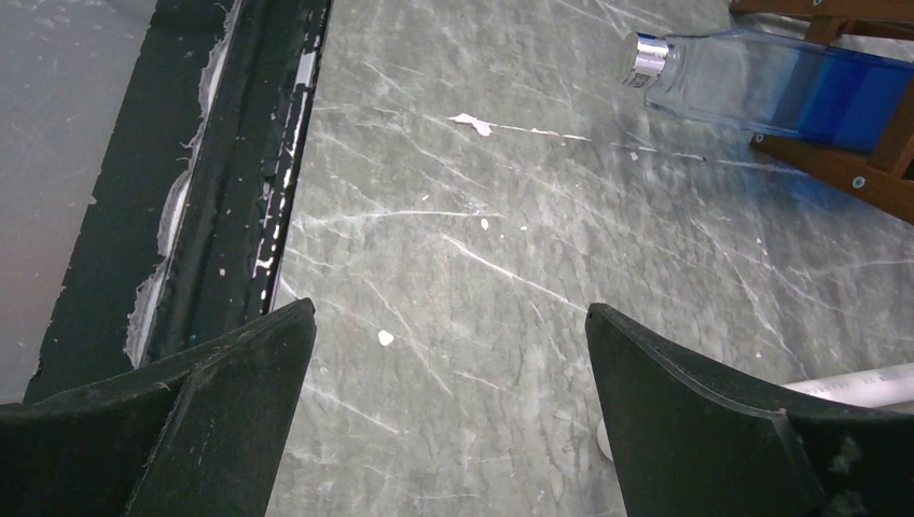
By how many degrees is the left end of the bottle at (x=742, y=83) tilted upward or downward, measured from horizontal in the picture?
up by 12°
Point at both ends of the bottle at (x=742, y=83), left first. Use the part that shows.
(x=619, y=56) and (x=894, y=114)
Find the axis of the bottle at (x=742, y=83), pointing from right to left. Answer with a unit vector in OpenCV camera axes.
[-0.98, -0.17, -0.06]
